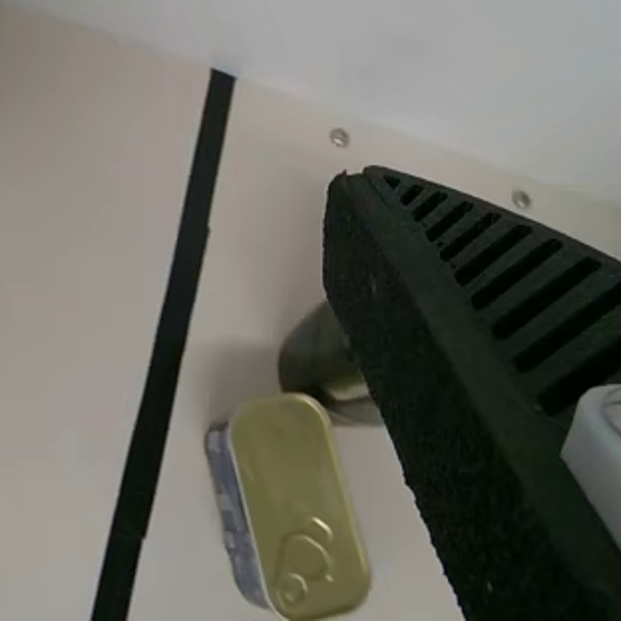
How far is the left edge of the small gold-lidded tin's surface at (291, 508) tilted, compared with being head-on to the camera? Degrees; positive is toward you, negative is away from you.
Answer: 22
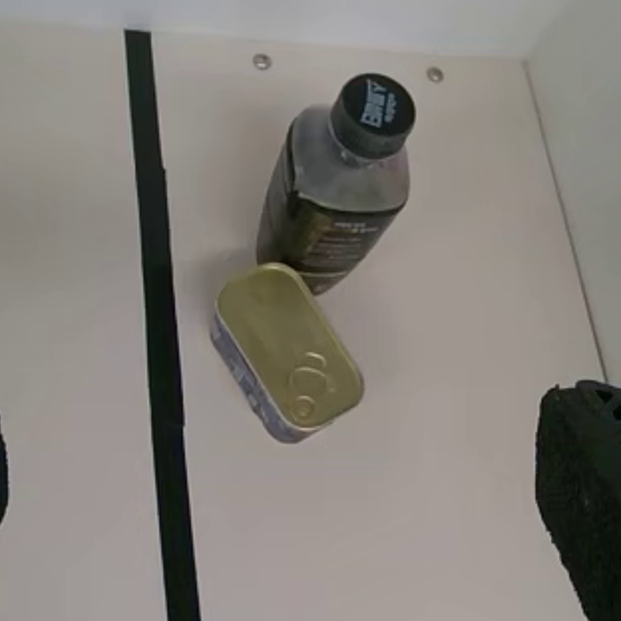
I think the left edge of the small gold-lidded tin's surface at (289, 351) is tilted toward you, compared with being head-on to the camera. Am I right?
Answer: yes
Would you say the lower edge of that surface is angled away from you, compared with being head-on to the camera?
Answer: no
